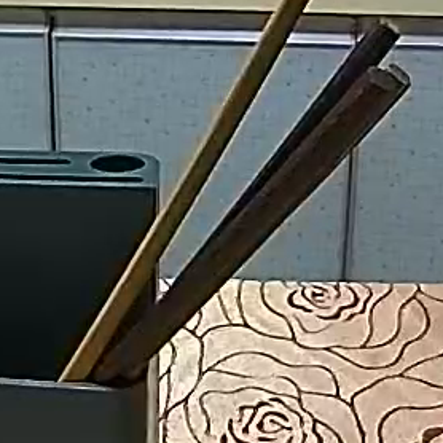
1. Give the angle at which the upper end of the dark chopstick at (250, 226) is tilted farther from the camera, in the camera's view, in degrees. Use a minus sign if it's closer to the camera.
-33
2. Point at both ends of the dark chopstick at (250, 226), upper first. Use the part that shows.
(395, 64) and (101, 383)
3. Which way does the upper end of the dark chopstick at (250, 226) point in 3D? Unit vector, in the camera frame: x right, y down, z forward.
x=0.56, y=-0.63, z=-0.53
